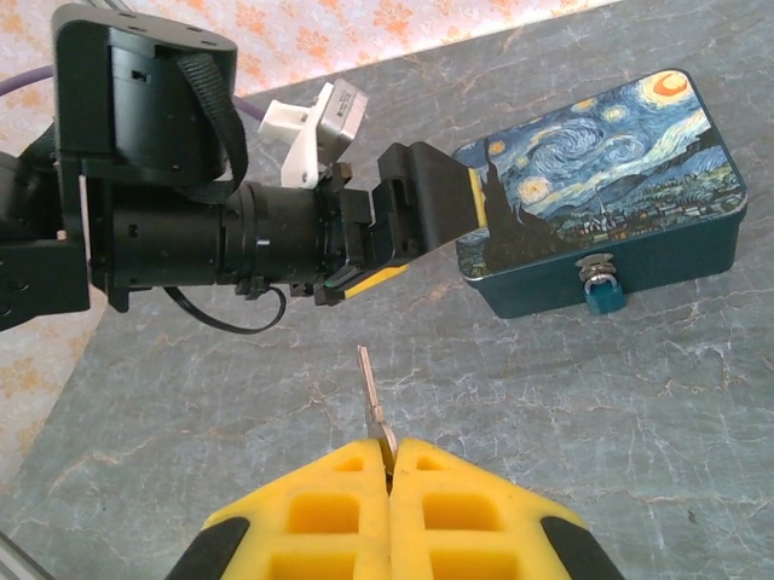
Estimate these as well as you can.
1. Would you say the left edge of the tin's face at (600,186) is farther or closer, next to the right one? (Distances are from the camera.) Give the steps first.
Normal (right, down, forward): x=-0.48, y=-0.44, z=-0.76
Result: Farther.
